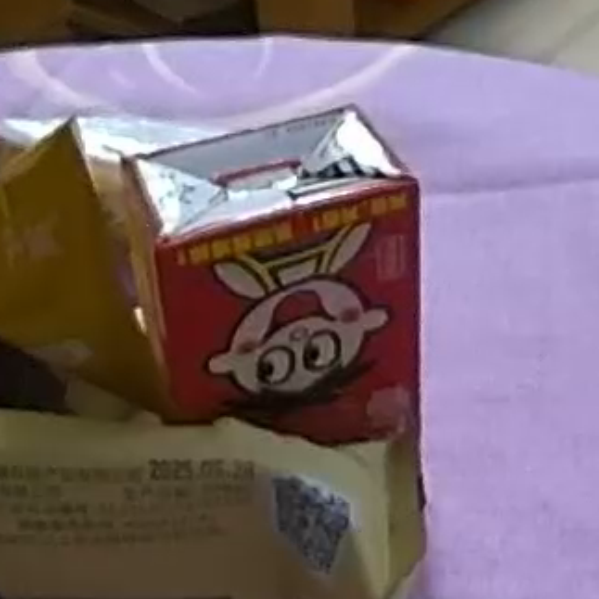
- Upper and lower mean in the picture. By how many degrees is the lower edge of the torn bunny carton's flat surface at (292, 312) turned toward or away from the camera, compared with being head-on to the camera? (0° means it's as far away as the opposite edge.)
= 31° away
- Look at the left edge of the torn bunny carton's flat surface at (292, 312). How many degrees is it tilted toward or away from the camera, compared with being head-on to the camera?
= 21° toward
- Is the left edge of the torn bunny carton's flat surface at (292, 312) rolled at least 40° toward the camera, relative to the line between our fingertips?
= no
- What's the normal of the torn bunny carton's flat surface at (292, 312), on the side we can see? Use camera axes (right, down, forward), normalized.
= [0.32, 0.48, -0.82]
